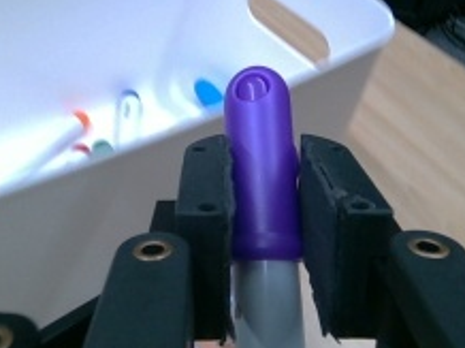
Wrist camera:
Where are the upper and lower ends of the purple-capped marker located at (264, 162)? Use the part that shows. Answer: (254, 67) and (275, 260)
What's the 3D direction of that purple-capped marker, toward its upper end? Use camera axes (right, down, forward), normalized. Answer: (-0.07, -0.95, 0.32)
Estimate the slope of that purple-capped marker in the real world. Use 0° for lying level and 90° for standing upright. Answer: 21°
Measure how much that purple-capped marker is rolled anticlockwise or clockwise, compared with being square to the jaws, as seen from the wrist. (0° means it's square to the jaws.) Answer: anticlockwise by 5°
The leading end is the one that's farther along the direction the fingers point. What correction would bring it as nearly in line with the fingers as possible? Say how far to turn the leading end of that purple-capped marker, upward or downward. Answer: turn it downward by 49°
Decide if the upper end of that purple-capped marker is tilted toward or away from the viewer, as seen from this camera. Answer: away from the viewer
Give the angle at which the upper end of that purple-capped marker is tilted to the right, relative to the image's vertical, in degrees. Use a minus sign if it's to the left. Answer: -6
